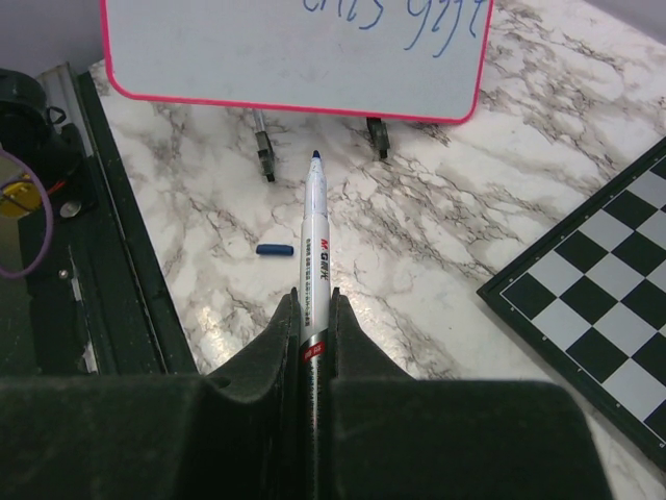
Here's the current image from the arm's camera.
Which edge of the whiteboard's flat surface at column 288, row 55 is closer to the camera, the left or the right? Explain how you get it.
Normal (right, down, forward): [0.29, 0.41, -0.86]
Result: Left.

